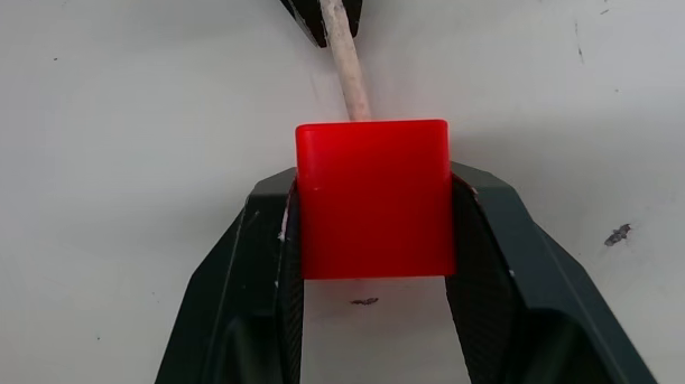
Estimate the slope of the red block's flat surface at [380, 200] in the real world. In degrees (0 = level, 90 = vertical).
6 degrees.

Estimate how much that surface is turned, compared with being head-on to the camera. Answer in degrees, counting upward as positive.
-2

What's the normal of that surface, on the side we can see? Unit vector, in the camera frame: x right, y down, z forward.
[-0.04, 0.02, -1.00]

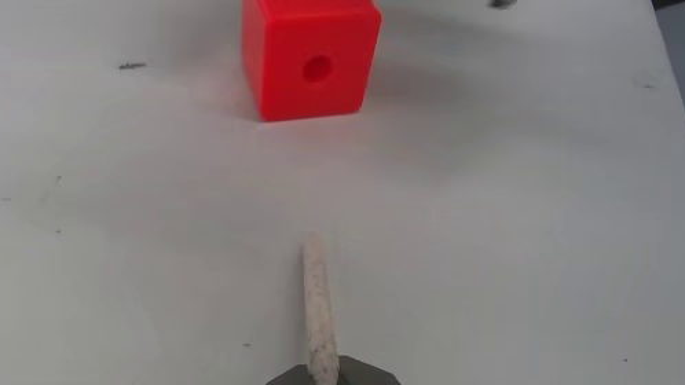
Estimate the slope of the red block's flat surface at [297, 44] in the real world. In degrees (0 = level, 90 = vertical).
84 degrees.

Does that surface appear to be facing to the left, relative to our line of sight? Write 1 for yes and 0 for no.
0

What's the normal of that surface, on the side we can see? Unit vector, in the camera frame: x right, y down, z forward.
[0.27, 0.64, -0.72]

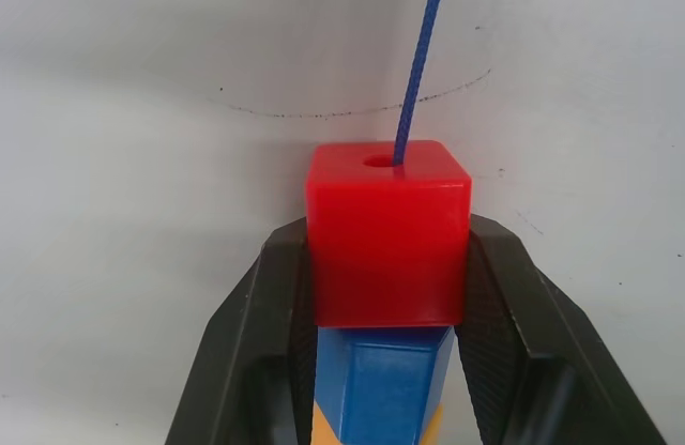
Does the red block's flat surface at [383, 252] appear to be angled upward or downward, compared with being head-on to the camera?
Downward.

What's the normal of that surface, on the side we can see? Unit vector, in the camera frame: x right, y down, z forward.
[-0.03, 0.37, -0.93]

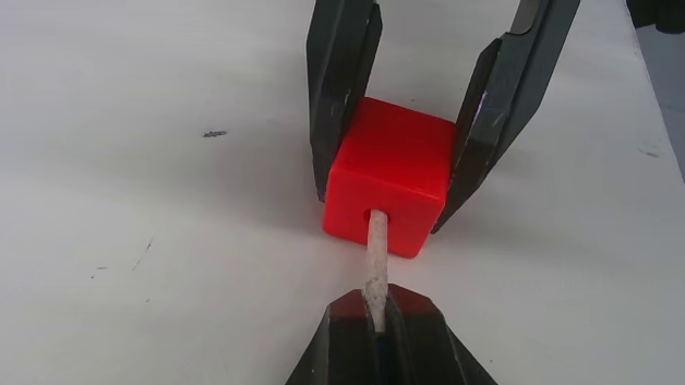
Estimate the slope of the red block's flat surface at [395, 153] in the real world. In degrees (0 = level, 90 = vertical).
2 degrees.

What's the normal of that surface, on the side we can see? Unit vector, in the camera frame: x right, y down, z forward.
[0.13, -0.64, -0.75]

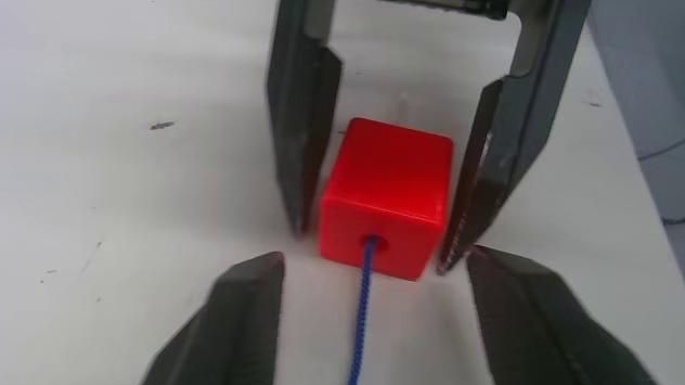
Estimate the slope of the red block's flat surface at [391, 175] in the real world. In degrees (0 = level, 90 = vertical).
3 degrees.

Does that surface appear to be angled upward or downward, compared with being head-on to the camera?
Upward.

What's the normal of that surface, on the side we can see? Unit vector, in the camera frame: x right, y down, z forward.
[0.03, -0.65, -0.76]

